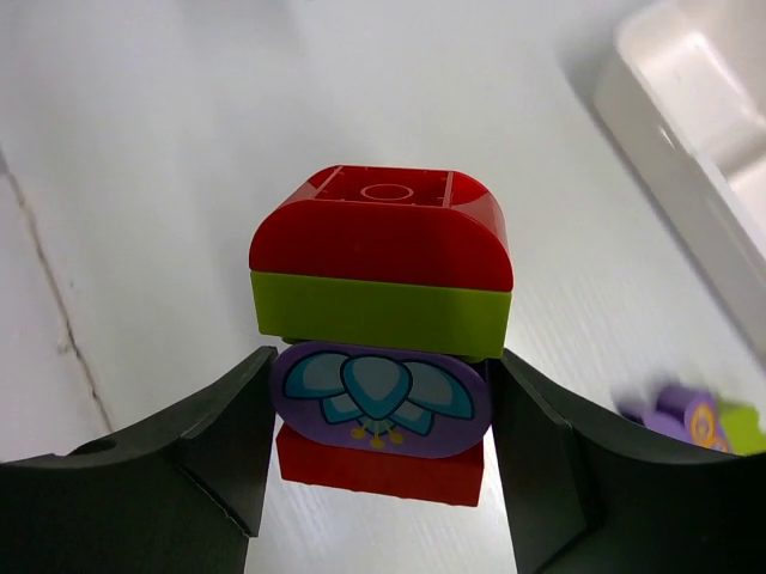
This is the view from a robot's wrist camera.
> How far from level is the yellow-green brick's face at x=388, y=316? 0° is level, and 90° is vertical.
34 degrees
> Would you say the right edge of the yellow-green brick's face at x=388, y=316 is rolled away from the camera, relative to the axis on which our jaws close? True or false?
false
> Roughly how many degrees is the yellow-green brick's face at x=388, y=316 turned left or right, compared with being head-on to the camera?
9 degrees left
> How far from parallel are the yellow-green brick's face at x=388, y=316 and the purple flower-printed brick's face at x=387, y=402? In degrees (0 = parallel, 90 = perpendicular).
3 degrees
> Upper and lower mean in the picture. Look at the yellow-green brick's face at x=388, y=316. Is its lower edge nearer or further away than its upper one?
further away
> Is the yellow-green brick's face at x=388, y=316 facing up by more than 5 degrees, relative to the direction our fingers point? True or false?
true
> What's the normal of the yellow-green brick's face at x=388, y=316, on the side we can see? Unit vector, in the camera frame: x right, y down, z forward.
x=-0.15, y=0.47, z=-0.87
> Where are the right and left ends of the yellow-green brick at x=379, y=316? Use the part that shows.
x=508, y=329 and x=248, y=303
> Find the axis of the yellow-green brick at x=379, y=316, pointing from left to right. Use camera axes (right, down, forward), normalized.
x=0.99, y=0.09, z=-0.12
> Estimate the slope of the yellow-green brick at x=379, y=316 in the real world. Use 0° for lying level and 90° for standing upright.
3 degrees
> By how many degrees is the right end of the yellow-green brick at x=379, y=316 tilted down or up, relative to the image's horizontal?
6 degrees down
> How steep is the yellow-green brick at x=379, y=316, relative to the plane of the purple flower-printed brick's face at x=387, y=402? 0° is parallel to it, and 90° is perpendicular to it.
0 degrees
